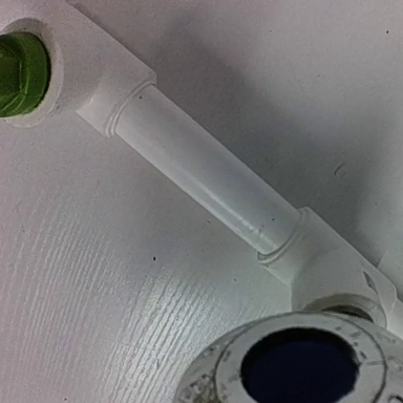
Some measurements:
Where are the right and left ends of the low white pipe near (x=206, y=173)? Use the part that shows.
(x=287, y=240) and (x=125, y=105)
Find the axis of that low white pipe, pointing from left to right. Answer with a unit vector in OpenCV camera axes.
(0.78, 0.62, 0.08)
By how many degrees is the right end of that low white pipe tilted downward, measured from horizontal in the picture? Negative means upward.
40
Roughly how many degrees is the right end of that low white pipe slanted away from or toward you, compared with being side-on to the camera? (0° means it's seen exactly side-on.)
away from me by 2 degrees
